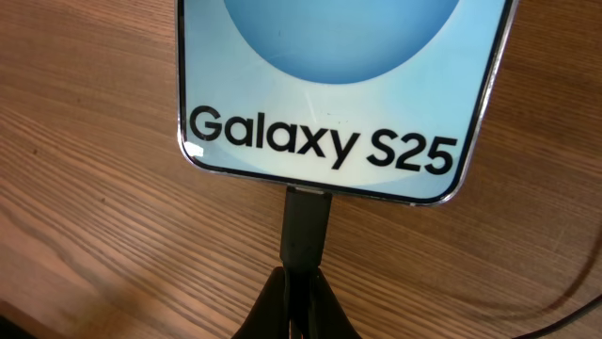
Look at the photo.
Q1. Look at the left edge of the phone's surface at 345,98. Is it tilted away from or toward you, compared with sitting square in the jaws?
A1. away

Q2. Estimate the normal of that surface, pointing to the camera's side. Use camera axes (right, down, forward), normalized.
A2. (-0.18, 0.31, -0.93)

